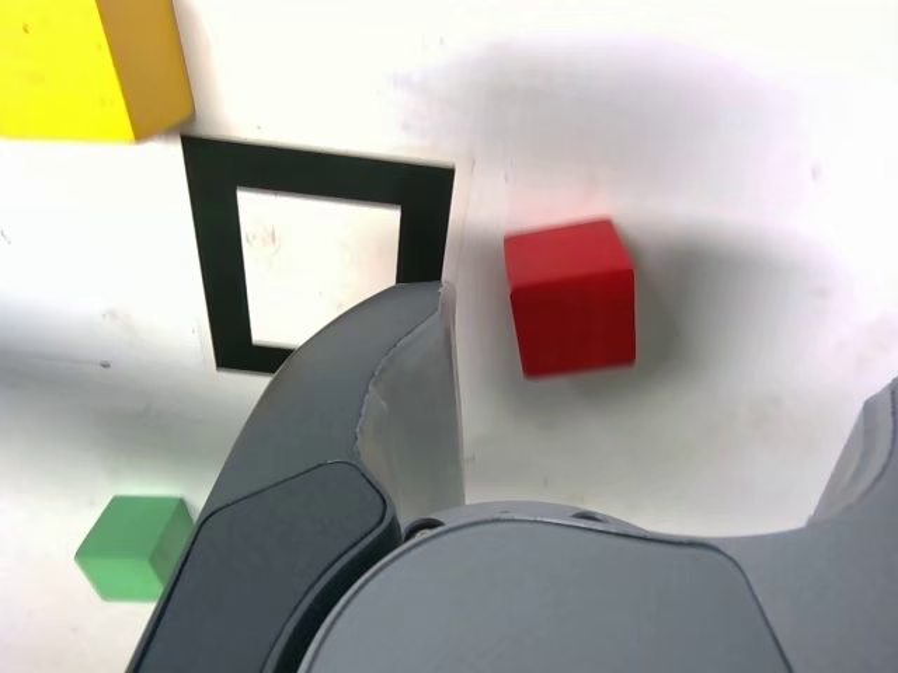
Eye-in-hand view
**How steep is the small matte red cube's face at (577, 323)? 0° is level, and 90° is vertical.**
1 degree

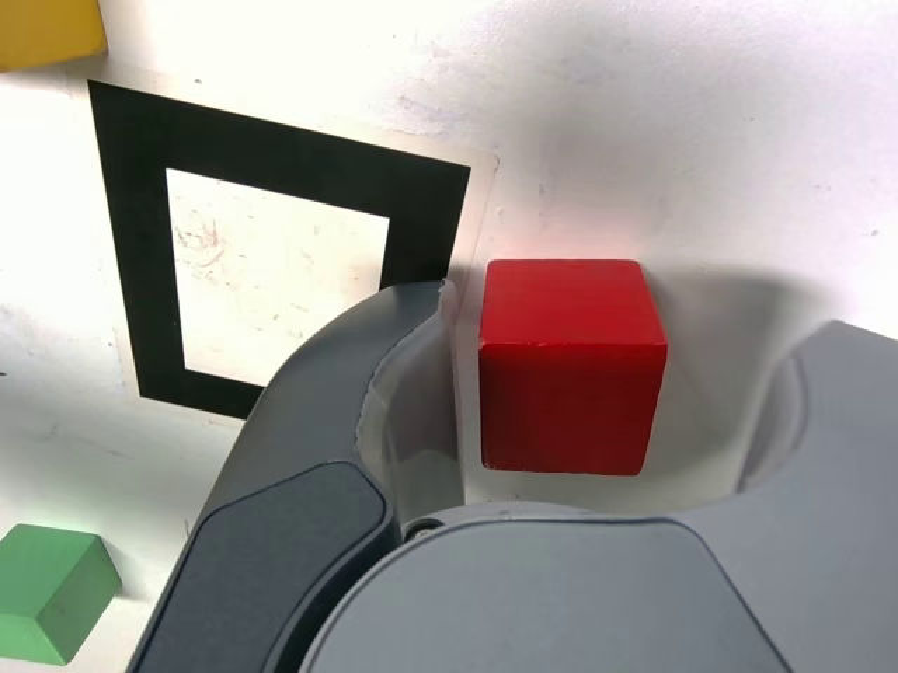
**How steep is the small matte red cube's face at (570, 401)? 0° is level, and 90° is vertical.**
5 degrees

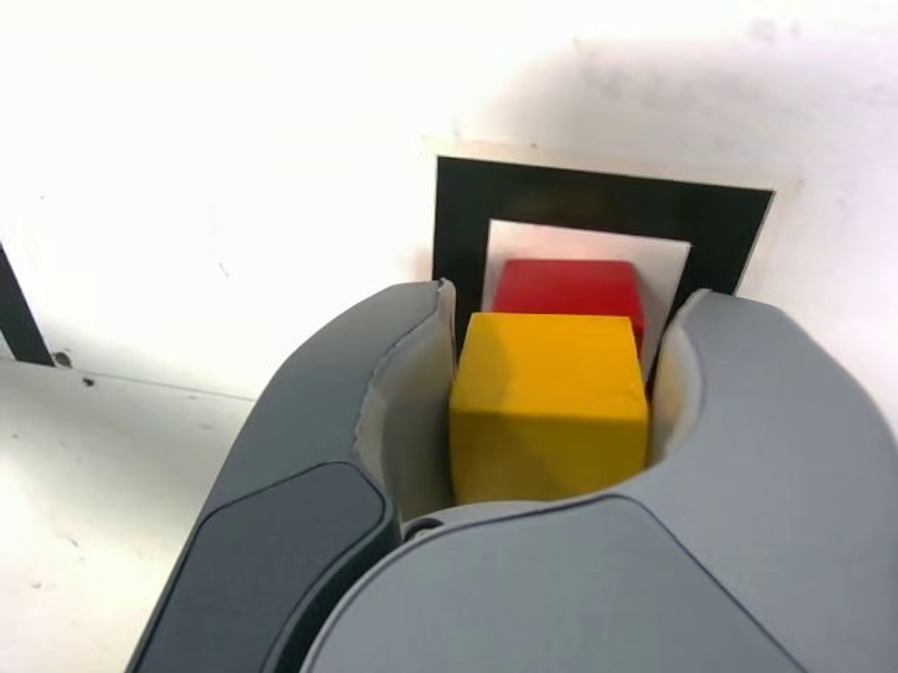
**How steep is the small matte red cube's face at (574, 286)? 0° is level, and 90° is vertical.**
87 degrees

